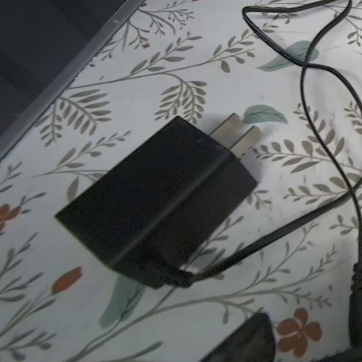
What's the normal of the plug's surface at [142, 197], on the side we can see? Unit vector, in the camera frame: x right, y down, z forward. x=-0.47, y=-0.49, z=-0.73
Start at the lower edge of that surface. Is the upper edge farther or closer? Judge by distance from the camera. farther
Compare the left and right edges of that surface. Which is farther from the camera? left
